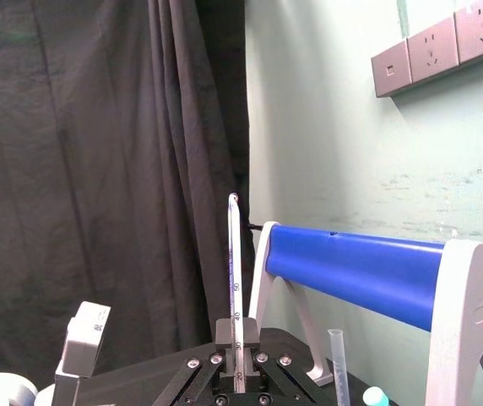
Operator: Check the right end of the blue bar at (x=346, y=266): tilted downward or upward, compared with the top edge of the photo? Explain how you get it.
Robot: Ends: right (x=438, y=294); left (x=268, y=242)
Result: Downward.
